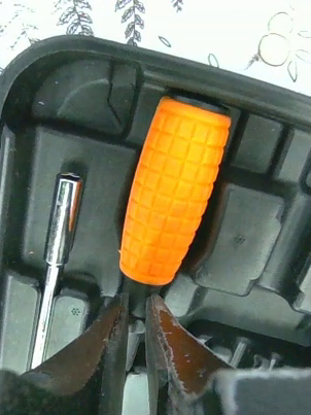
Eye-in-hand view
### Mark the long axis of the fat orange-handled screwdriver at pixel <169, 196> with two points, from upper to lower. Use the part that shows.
<195, 101> and <146, 284>

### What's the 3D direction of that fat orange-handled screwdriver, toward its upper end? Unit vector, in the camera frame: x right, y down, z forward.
[0.24, -0.93, -0.27]

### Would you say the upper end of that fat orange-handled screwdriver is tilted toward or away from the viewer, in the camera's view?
Toward the viewer

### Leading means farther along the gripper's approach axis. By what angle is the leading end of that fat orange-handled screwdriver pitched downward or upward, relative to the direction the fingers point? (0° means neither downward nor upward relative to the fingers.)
63 degrees upward

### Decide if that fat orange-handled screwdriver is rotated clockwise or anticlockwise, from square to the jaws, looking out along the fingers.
Clockwise

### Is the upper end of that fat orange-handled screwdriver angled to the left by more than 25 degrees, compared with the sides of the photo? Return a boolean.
False

